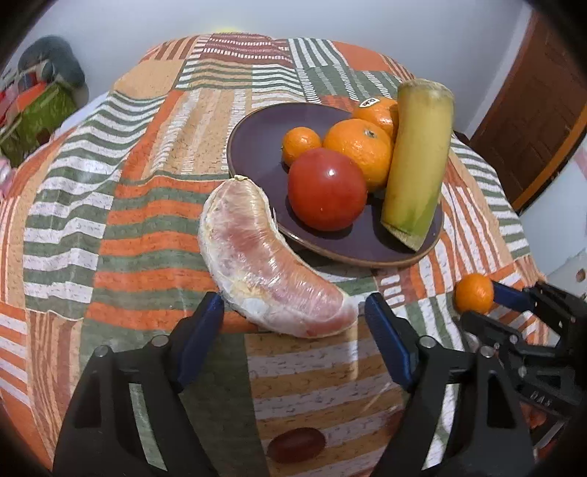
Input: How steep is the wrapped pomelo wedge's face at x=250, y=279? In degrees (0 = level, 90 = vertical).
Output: 20 degrees
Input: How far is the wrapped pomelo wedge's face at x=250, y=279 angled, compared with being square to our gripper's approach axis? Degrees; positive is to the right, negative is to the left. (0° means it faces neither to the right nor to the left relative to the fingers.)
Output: 2
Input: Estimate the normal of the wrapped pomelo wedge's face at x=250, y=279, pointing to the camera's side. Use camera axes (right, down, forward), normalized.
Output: [0.03, -0.19, -0.98]
